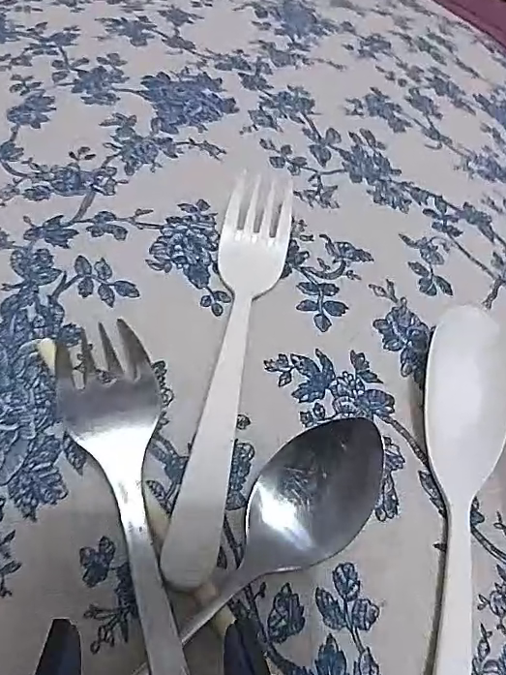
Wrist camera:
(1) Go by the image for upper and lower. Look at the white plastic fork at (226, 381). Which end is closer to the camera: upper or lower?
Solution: Lower.
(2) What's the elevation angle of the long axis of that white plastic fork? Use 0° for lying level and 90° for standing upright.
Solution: 2 degrees.
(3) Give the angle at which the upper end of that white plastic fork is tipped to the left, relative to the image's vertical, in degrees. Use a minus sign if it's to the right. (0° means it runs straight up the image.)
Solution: -11
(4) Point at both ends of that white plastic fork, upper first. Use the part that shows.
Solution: (265, 172) and (183, 590)
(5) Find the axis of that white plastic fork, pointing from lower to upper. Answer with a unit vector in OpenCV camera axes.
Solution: (0.13, -0.72, 0.68)
